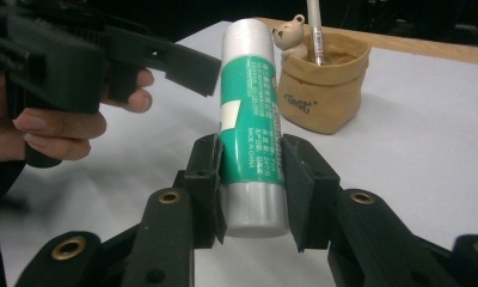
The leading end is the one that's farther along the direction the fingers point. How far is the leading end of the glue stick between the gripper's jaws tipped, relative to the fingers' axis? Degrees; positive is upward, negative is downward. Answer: 48
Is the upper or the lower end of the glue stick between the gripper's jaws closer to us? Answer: the lower end
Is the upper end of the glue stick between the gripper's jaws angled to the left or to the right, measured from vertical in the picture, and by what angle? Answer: to the left by 1°
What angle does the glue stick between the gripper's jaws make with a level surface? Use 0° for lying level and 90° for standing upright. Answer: 24°
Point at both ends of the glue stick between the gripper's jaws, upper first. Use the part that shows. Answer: <248, 19> and <251, 237>
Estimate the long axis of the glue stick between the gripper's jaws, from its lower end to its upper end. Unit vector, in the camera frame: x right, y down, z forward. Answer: (0.01, -0.91, 0.41)
